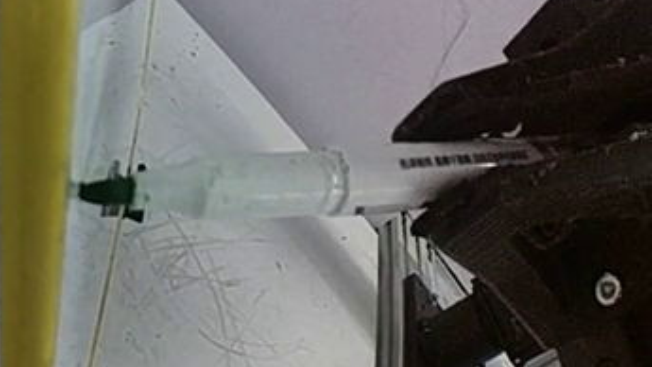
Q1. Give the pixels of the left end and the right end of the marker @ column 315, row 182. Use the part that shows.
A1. column 80, row 198 and column 549, row 156

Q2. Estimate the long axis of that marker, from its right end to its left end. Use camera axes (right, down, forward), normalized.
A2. [-0.88, 0.07, -0.46]

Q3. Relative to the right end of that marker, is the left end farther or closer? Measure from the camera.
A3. Closer

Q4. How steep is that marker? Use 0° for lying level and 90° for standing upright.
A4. 36 degrees

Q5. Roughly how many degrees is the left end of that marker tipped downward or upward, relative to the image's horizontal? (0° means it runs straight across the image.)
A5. 5 degrees downward

